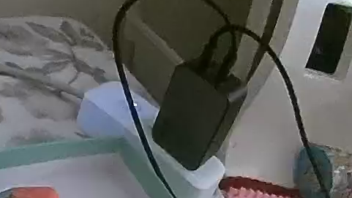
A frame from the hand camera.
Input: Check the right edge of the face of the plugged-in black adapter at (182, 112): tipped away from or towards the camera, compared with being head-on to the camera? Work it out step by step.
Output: Normal (right, down, forward): [-0.47, 0.28, -0.83]
Result: towards the camera
